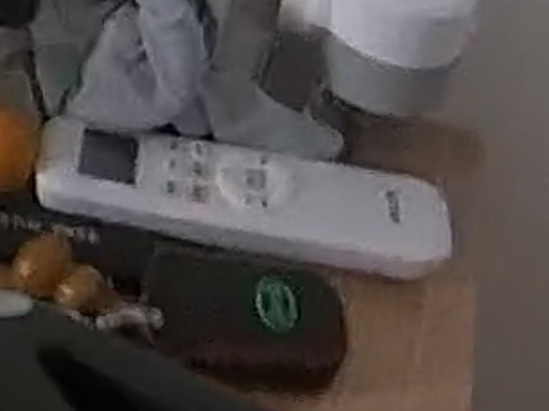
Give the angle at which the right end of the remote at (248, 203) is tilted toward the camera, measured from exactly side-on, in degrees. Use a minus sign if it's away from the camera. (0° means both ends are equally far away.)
-13
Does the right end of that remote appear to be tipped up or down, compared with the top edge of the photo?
down
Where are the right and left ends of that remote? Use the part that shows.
(456, 242) and (39, 160)
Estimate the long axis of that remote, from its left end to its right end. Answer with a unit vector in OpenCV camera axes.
[0.95, 0.20, 0.23]
